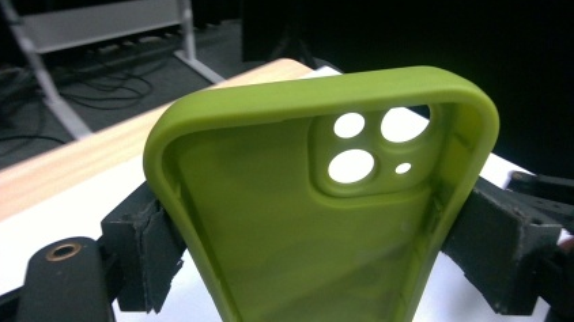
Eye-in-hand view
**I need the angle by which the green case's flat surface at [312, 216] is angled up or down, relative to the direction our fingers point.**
14 degrees down.

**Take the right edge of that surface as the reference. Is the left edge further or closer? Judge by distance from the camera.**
Closer.

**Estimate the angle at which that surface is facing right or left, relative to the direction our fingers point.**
4 degrees right.

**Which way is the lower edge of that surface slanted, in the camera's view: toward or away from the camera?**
Away from the camera.

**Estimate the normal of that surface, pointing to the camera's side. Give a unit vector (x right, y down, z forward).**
(0.07, 0.54, -0.84)

